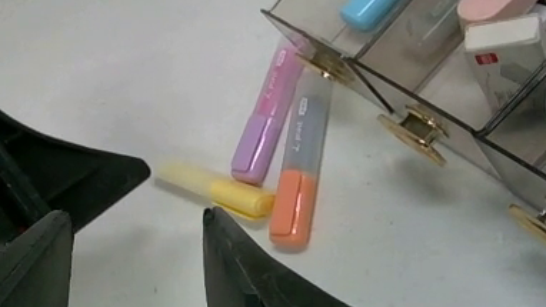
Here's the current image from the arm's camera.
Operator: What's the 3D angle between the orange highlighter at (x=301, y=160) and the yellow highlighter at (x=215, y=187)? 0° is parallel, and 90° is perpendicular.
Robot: 67°.
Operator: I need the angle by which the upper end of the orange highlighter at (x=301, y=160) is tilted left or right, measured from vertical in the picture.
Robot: 9° right.
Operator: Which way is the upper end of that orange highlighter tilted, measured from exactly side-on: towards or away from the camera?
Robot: Away.
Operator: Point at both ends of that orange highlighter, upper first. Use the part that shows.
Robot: (x=314, y=70) and (x=288, y=249)
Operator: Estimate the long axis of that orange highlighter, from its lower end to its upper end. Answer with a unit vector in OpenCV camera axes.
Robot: (0.15, -0.87, 0.47)
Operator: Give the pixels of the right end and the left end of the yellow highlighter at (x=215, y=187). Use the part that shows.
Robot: (x=271, y=211) and (x=160, y=164)
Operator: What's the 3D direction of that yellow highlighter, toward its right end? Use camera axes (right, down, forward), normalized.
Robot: (0.72, 0.22, -0.66)
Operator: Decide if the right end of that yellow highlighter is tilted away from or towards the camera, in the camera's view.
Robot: Towards.
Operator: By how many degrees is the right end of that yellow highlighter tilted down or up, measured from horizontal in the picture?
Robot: 23° down.
